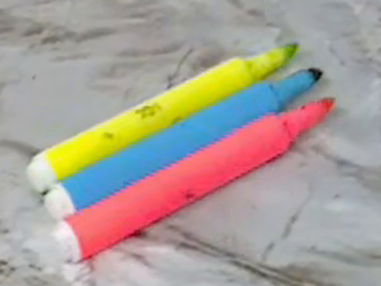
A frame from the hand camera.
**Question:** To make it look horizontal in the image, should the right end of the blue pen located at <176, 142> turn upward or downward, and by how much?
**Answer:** turn it 26° downward

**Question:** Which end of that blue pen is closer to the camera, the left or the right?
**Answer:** the left end

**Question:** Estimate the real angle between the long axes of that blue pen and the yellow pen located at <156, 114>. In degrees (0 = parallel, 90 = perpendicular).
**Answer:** 1°

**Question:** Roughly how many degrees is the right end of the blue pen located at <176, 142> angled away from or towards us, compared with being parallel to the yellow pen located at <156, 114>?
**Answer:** 0°

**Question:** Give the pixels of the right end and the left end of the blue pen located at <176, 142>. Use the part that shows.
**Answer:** <320, 71> and <46, 206>

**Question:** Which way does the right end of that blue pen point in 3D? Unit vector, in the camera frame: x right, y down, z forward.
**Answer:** [0.77, -0.39, 0.50]

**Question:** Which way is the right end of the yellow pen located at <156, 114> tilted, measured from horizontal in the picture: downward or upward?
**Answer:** upward

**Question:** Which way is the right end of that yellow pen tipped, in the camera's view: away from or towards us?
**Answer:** away from us

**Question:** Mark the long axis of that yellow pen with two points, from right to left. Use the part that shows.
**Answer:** <297, 46> and <28, 175>

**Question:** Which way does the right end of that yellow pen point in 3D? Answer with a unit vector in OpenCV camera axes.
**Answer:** [0.78, -0.38, 0.50]

